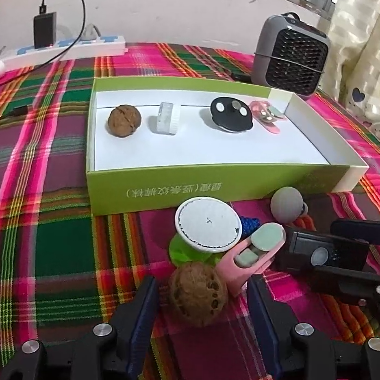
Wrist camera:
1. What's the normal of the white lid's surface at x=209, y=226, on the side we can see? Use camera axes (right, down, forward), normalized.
x=0.17, y=-0.68, z=-0.71
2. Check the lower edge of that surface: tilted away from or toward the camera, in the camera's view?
Toward the camera
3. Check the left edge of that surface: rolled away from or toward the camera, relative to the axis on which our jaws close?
Toward the camera
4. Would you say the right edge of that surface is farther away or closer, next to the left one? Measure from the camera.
Farther away
